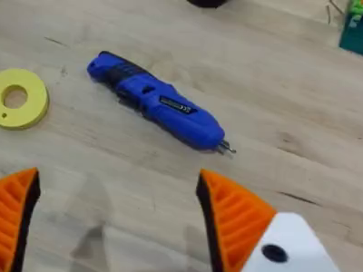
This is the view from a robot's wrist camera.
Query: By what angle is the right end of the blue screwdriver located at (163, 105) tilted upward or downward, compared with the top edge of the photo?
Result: 34 degrees downward
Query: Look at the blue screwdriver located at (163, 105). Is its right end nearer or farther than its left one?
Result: Nearer
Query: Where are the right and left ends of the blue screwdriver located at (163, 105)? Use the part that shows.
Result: (234, 153) and (93, 57)
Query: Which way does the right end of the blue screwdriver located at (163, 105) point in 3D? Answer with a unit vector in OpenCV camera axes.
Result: (0.81, 0.58, -0.10)
